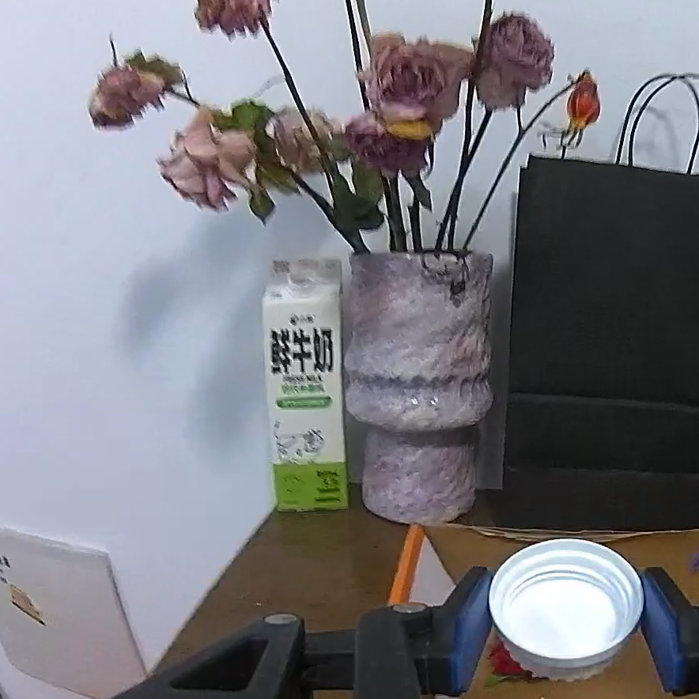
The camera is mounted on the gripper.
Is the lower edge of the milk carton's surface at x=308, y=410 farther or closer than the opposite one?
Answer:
farther
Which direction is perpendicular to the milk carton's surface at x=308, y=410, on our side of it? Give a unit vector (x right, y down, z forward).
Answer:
x=-0.04, y=0.17, z=-0.99
